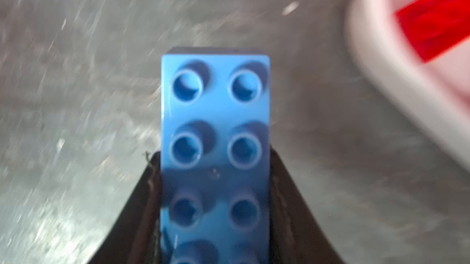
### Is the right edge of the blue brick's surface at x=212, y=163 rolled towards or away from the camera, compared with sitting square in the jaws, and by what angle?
0°

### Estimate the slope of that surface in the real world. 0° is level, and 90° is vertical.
13°

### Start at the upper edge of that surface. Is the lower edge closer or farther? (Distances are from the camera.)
Farther

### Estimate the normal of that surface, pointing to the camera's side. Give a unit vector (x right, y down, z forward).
[0.10, 0.29, -0.95]

